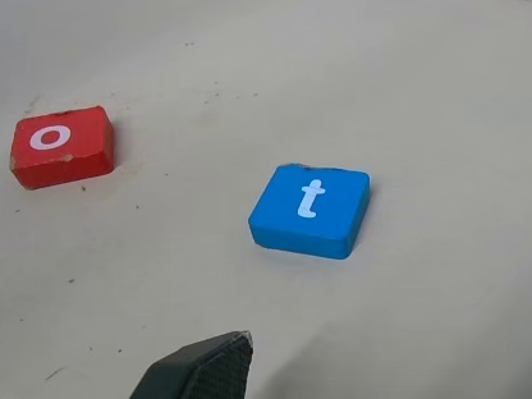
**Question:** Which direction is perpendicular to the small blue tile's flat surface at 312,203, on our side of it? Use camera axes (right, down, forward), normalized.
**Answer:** (-0.17, -0.70, -0.69)

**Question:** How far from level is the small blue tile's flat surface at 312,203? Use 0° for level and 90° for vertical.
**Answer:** 4°

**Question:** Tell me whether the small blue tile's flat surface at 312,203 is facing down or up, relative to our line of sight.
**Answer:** up

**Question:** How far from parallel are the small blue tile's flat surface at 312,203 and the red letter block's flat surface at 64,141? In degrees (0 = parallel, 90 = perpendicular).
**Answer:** 4°

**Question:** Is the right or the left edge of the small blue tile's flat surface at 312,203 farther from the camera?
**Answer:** left

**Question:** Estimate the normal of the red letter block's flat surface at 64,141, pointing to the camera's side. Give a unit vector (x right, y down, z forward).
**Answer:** (-0.20, -0.74, -0.64)

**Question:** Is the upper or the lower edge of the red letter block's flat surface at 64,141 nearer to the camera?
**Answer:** lower

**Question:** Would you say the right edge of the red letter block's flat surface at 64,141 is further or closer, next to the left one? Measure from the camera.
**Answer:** closer

